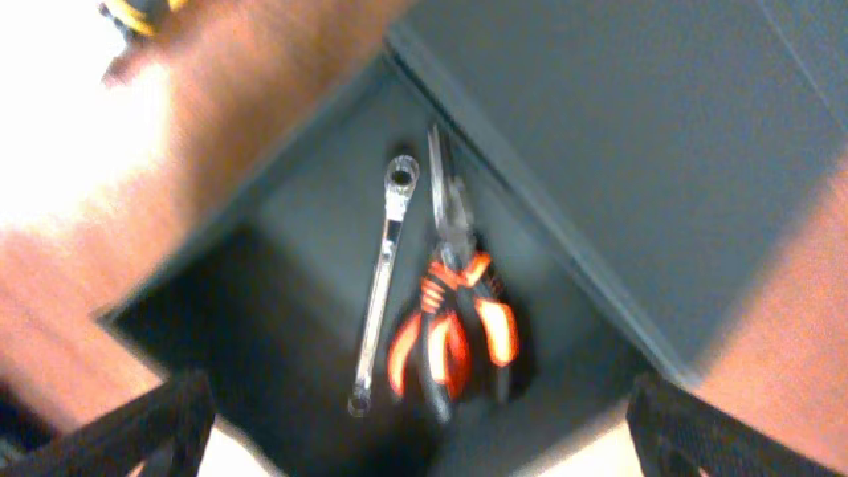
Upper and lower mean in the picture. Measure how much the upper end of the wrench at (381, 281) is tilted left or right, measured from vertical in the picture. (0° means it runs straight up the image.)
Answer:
11° right
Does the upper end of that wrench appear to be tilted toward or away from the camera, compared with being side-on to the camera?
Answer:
Toward
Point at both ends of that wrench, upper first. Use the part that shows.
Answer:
(406, 155) and (355, 416)
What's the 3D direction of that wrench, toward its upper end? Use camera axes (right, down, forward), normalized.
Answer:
[0.21, -0.94, -0.26]
